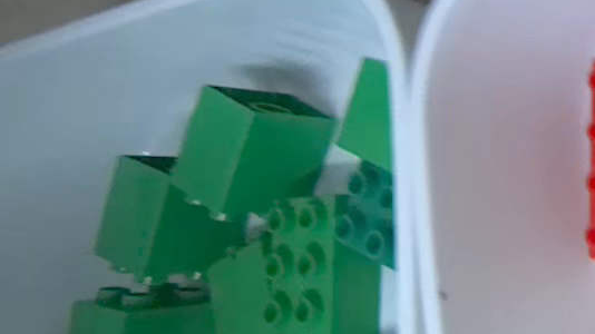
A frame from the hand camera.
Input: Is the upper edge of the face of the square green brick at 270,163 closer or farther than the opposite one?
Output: closer
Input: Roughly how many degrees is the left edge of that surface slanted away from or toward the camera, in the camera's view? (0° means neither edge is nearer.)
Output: toward the camera by 30°
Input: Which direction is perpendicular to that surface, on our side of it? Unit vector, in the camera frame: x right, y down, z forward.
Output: [0.48, 0.38, -0.79]
